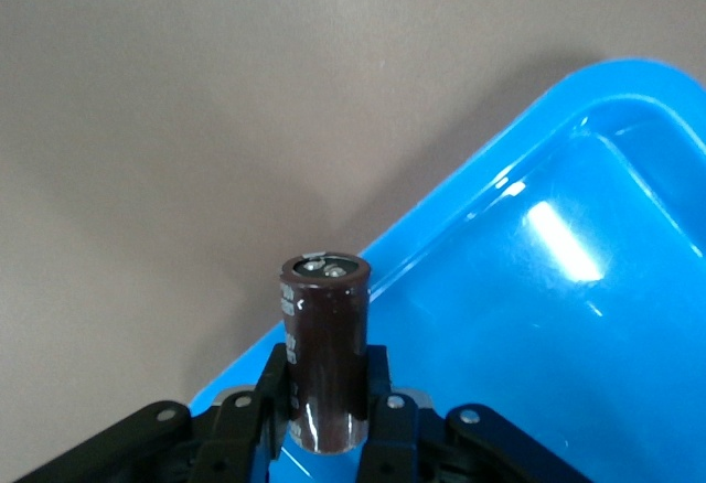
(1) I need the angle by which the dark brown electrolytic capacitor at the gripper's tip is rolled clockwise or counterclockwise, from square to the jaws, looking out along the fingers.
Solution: 0°.
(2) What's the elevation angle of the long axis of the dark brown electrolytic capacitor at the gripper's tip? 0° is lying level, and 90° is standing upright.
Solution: 2°.
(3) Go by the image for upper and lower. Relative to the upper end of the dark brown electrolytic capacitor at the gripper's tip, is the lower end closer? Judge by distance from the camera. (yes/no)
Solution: No.
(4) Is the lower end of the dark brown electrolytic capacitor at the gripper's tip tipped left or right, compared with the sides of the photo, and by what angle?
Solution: Right by 3°.
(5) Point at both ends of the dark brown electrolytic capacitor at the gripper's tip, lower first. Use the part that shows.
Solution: x=329, y=455 and x=320, y=252
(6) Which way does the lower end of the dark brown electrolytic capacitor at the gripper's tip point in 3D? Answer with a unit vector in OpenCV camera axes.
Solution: [0.02, 0.96, 0.26]
